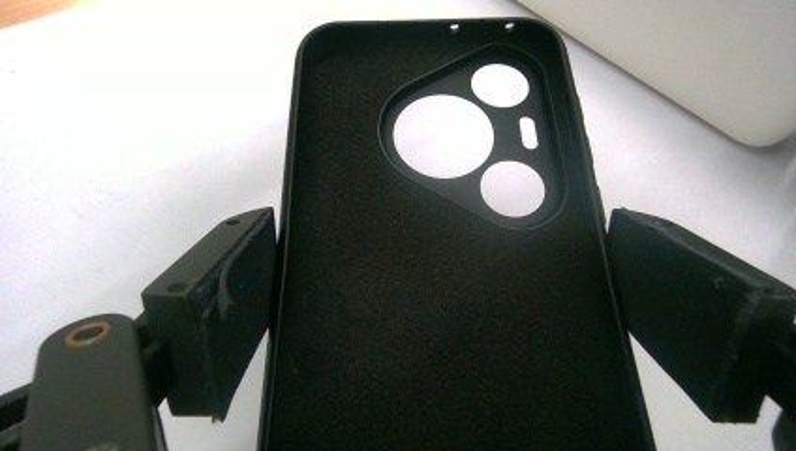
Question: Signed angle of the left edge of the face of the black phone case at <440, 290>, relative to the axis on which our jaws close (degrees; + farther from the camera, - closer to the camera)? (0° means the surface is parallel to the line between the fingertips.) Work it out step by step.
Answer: Normal (right, down, forward): (-0.02, -0.38, -0.92)
Line between the fingertips: (1.00, 0.00, 0.00)
Result: 1

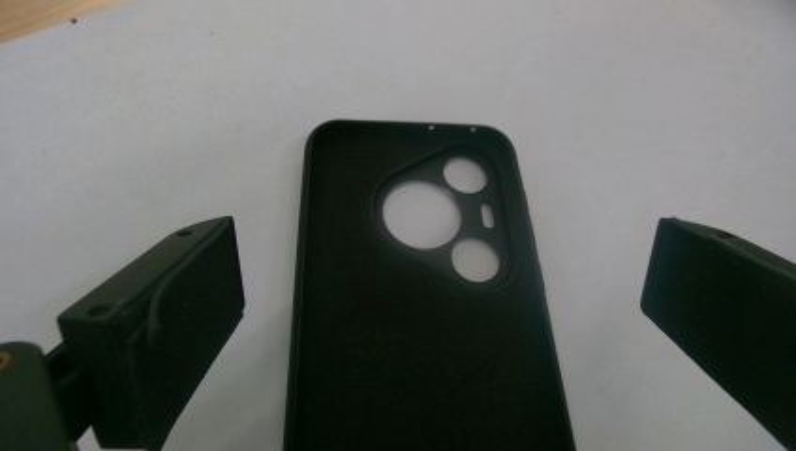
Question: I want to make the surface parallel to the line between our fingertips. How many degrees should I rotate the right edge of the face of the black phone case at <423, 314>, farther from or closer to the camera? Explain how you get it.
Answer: Normal (right, down, forward): (0.13, -0.47, -0.87)
Line between the fingertips: (1.00, 0.00, 0.00)
Result: turn it closer to the camera by 7 deg

